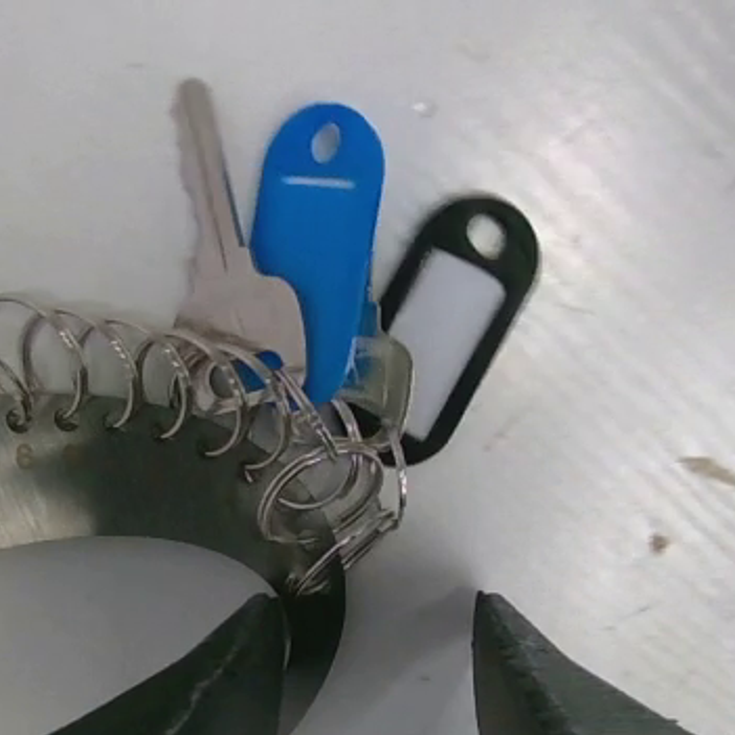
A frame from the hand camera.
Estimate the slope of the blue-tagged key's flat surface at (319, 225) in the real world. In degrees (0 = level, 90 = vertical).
10°
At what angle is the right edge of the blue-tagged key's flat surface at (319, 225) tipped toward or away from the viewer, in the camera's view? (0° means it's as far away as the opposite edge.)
Toward the viewer by 5°
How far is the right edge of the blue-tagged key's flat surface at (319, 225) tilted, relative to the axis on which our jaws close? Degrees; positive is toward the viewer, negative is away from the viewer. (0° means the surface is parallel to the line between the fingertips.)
0
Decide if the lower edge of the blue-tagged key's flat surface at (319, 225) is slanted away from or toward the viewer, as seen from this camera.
Toward the viewer
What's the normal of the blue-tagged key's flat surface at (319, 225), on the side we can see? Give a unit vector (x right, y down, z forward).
x=-0.03, y=-0.12, z=-0.99
